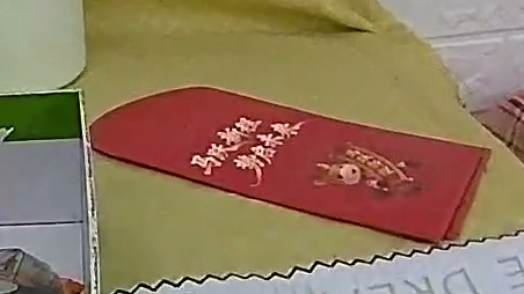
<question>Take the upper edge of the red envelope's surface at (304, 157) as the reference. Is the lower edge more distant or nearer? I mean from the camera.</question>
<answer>nearer</answer>
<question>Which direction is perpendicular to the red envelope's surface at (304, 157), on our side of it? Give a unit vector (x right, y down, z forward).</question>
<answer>[0.03, -0.89, -0.46]</answer>
